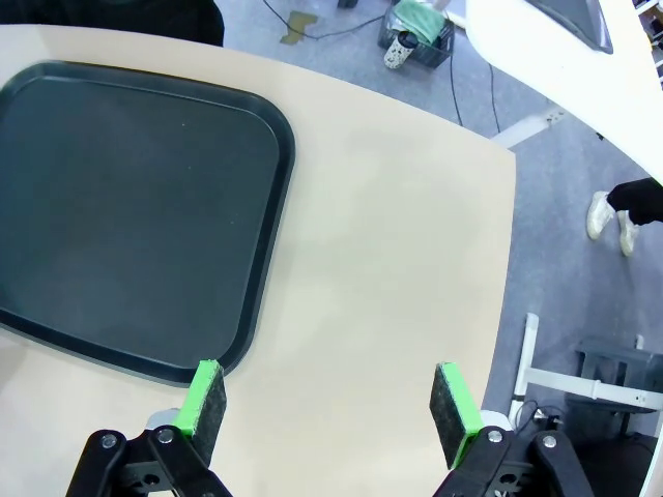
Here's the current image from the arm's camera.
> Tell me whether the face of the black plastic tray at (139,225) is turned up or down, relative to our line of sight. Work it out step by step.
Normal (right, down, forward): [0.24, -0.13, -0.96]
Result: up
